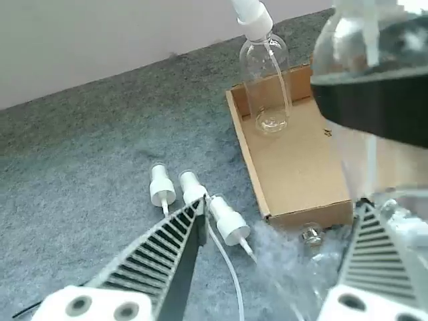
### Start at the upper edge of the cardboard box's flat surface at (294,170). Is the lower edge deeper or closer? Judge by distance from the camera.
closer

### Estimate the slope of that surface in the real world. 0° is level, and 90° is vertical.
0 degrees

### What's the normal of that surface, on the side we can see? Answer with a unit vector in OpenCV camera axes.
x=-0.25, y=-0.61, z=-0.75

